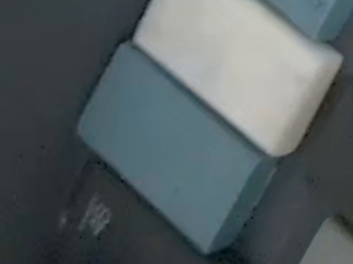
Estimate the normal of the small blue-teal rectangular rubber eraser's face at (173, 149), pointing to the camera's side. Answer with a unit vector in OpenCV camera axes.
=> (-0.61, 0.11, -0.78)
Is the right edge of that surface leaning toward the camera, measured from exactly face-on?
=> yes
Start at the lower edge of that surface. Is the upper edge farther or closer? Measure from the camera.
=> closer
